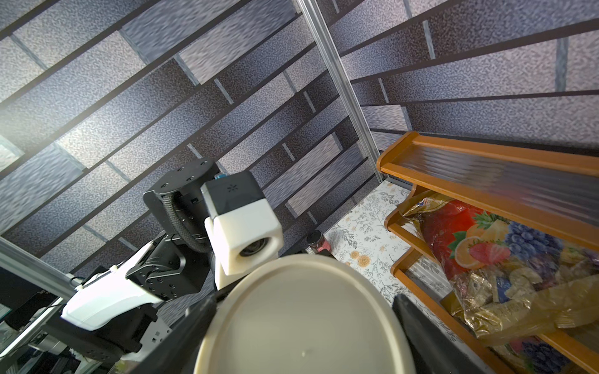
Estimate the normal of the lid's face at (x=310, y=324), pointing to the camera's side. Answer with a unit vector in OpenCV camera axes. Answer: [-0.14, -0.59, -0.80]
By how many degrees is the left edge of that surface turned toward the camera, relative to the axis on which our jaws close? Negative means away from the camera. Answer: -7
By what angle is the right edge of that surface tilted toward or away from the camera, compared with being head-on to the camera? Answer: 6° toward the camera
